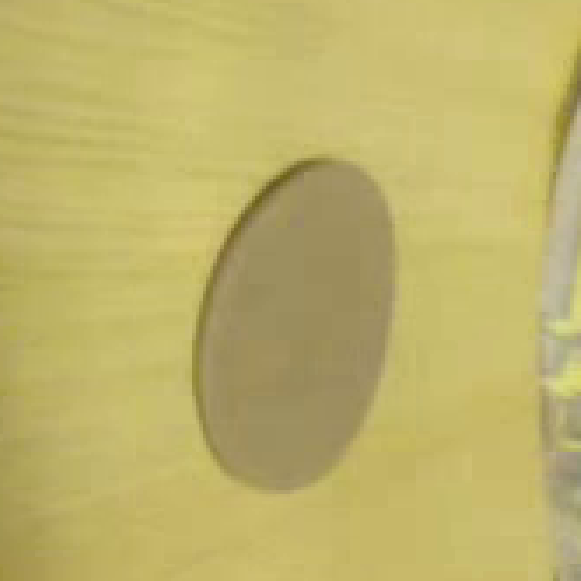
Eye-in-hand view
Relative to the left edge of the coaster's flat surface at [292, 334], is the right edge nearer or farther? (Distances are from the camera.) Farther.
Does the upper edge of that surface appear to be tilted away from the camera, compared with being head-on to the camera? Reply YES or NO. NO
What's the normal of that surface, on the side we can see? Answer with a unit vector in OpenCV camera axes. (0.82, 0.20, -0.54)
